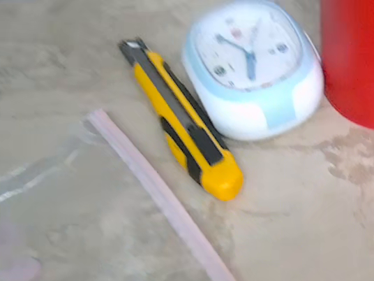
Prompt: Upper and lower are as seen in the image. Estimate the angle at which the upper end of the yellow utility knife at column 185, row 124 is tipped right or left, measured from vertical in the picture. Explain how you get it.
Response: Ends: upper column 130, row 35; lower column 231, row 199
Result: Left by 31°

